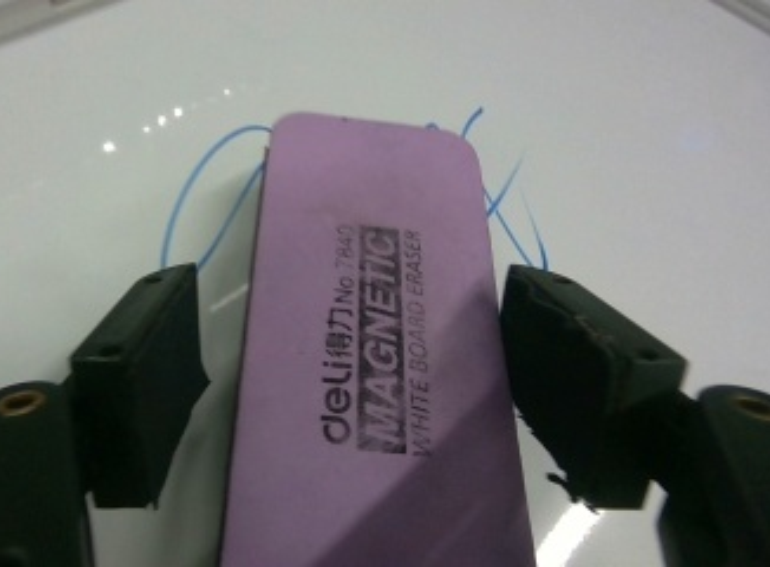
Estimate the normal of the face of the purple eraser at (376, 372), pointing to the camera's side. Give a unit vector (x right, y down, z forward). [0.23, -0.47, -0.85]
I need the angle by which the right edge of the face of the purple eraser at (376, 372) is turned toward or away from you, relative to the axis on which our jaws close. Away by 5°
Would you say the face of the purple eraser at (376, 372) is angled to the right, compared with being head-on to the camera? Yes
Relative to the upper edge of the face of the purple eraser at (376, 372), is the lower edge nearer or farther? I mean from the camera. Nearer
